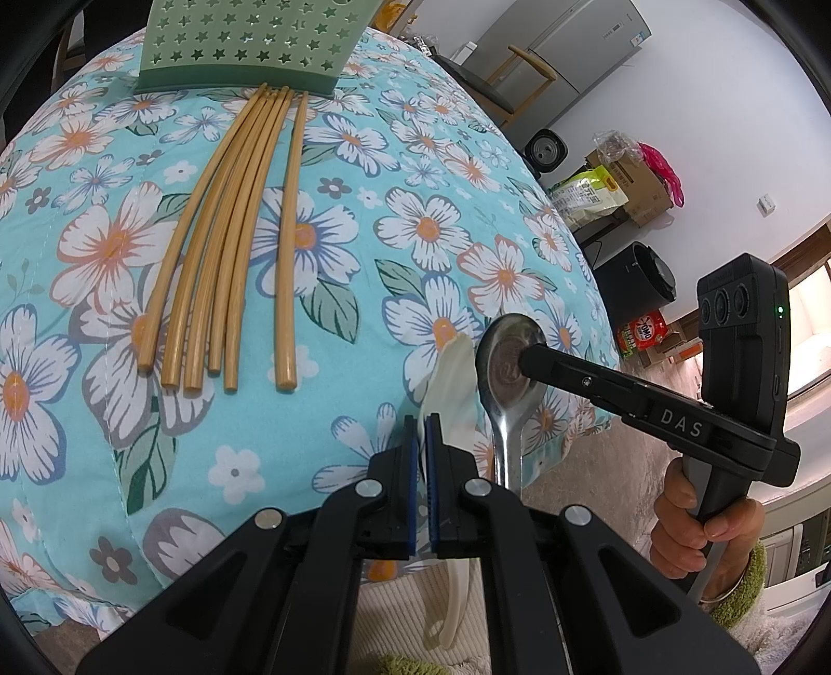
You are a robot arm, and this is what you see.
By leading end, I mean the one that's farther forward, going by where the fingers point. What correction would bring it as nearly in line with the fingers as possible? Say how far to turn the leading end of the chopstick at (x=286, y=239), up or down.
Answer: turn it down by 54 deg
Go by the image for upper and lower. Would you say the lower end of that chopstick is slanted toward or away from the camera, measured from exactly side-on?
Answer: toward
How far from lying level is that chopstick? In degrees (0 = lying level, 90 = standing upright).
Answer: 1 deg
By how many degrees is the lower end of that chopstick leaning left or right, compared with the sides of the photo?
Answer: left by 4 deg
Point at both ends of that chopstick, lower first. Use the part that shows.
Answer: (x=287, y=390) and (x=306, y=91)
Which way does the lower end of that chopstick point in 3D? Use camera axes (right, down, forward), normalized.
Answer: (0.19, 0.90, -0.38)
